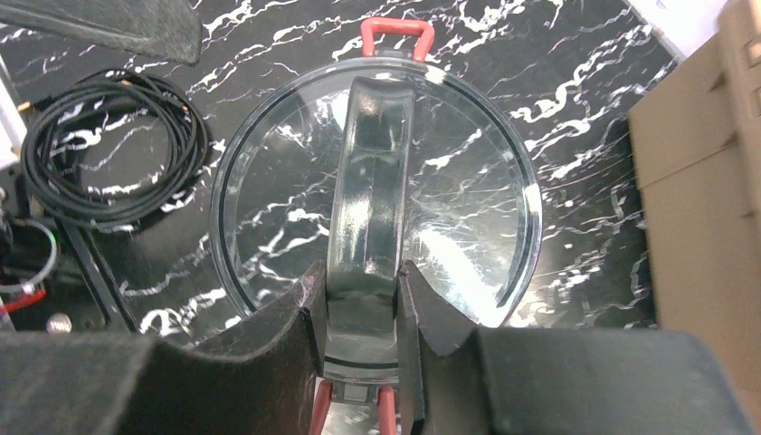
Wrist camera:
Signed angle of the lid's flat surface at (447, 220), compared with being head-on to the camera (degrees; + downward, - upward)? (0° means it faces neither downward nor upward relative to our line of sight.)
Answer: -13
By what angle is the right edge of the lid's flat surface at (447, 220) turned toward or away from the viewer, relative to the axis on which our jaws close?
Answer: Toward the viewer by 3°
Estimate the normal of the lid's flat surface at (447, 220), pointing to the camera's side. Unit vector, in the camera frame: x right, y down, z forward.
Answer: (-0.04, -0.23, -0.97)
